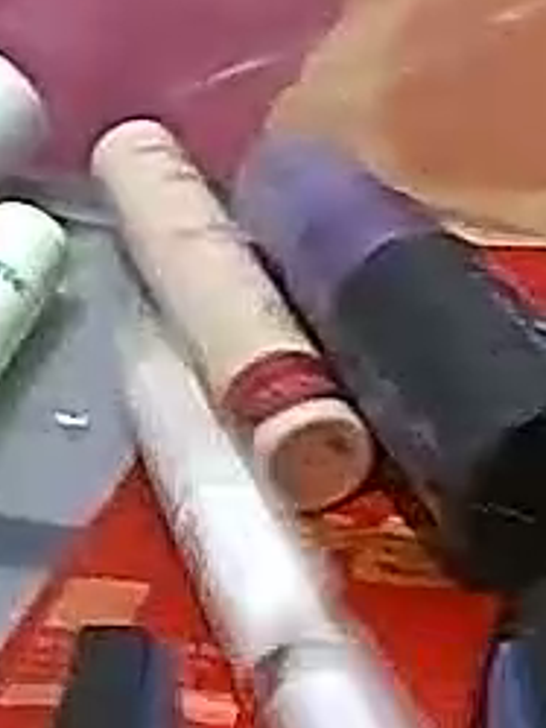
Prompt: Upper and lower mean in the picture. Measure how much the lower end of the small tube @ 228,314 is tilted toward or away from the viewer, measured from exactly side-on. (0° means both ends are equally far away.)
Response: Toward by 53 degrees

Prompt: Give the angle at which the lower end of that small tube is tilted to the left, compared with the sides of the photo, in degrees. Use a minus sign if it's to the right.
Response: -32

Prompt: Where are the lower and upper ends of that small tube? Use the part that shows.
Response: 343,500 and 114,127

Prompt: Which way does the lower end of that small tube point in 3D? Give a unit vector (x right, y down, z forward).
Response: (0.34, 0.54, -0.77)

